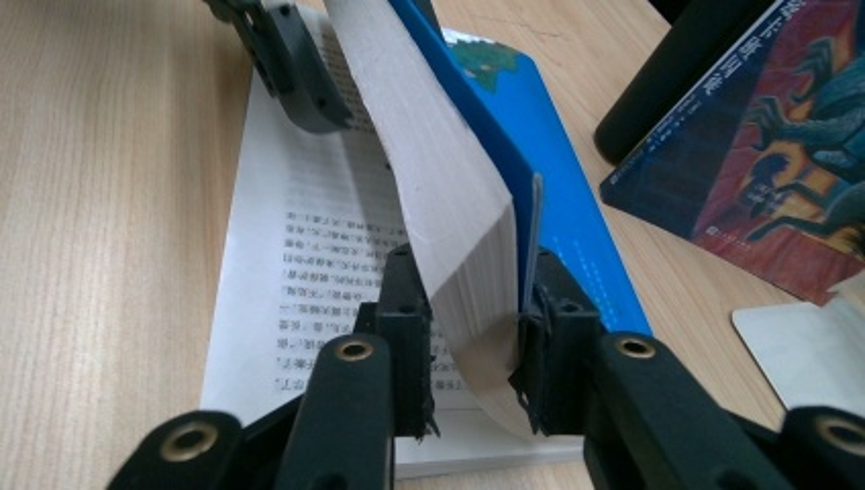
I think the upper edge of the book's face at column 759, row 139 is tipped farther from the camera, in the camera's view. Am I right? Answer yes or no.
no
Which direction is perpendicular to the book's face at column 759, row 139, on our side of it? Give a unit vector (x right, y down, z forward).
x=-0.14, y=0.78, z=-0.61
